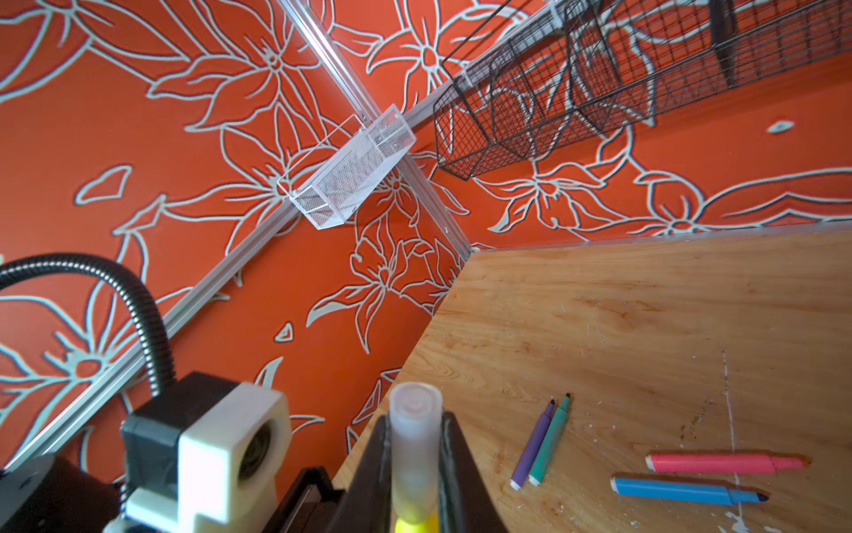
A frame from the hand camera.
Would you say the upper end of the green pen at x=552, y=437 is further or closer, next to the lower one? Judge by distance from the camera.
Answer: further
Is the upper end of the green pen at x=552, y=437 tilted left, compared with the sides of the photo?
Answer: no
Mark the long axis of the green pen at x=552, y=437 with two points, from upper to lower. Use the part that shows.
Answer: x=569, y=393 and x=533, y=484
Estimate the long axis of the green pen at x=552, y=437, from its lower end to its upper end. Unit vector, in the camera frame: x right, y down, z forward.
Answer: (0.57, -0.71, 0.41)
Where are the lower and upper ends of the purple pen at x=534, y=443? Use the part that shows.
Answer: x=514, y=488 and x=553, y=400
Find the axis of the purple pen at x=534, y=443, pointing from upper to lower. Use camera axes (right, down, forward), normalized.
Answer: (-0.58, 0.73, -0.37)
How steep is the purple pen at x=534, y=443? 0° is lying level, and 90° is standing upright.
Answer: 0 deg
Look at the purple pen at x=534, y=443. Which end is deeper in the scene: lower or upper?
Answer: upper
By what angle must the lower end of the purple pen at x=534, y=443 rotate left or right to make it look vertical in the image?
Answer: turn it 24 deg right
